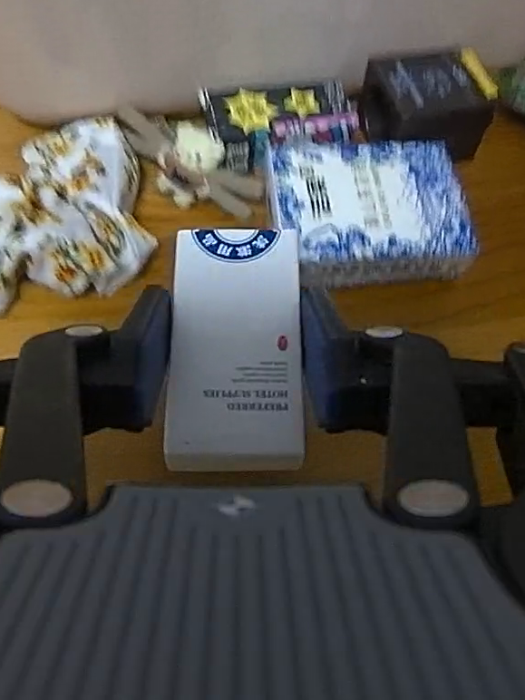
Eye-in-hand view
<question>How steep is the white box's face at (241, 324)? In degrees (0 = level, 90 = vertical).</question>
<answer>5°</answer>
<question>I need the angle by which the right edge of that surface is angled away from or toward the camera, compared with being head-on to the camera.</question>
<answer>1° away from the camera</answer>
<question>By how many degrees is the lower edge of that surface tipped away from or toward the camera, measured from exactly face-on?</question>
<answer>23° toward the camera</answer>
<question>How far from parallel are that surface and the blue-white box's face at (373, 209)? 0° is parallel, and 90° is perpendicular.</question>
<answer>4°</answer>
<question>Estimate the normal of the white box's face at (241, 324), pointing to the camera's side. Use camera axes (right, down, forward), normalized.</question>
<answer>x=0.04, y=-0.35, z=-0.93</answer>
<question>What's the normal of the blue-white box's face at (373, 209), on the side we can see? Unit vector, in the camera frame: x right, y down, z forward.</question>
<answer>x=0.09, y=-0.41, z=-0.91</answer>
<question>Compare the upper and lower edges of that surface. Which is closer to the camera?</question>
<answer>the lower edge</answer>
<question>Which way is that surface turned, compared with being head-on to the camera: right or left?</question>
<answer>right</answer>
